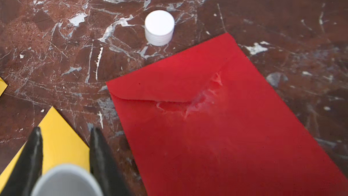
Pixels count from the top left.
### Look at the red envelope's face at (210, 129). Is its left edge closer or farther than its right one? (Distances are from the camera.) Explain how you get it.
Normal (right, down, forward): x=0.13, y=-0.18, z=-0.98
Result: closer

